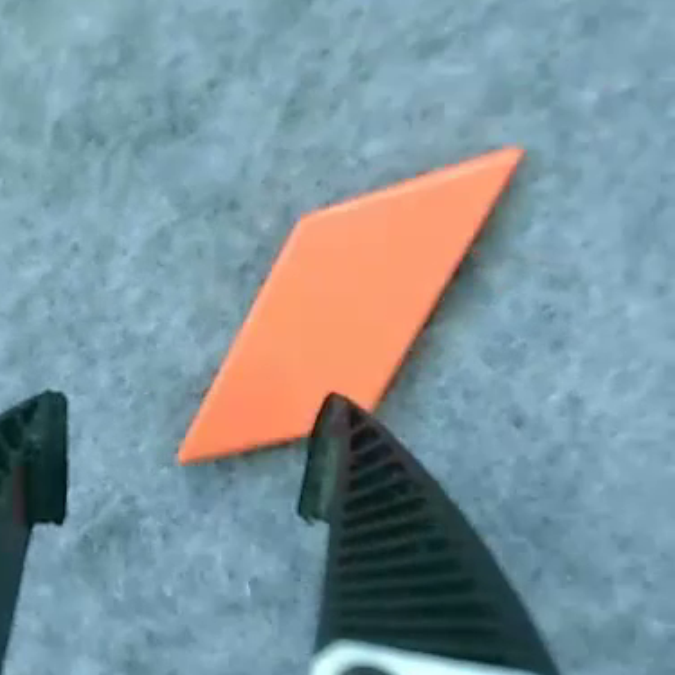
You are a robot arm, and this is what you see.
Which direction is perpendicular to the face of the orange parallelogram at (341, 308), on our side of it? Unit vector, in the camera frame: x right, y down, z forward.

(-0.02, 0.22, -0.97)

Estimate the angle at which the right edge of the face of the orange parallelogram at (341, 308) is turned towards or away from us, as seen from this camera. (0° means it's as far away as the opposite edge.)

towards us by 1 degree

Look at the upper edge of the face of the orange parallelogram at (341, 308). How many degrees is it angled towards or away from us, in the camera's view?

towards us by 11 degrees

